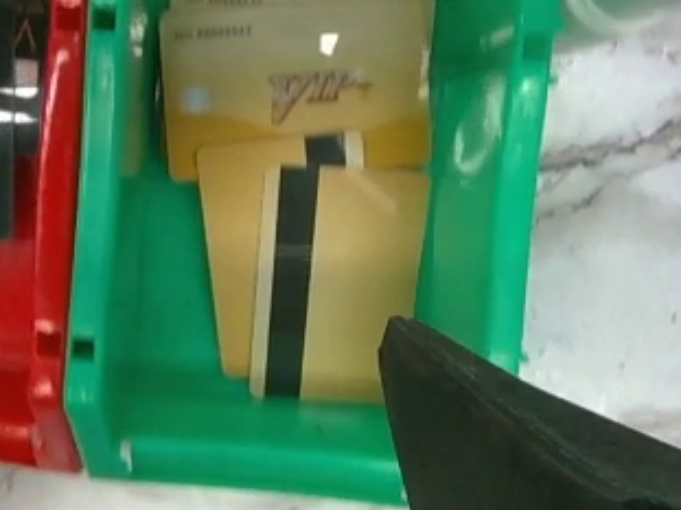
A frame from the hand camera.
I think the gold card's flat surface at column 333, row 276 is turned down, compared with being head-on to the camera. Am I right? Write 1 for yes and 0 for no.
1
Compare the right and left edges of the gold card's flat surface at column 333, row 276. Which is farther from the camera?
right
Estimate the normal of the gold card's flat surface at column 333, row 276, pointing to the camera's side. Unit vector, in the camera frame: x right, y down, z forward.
(0.15, 0.33, -0.93)
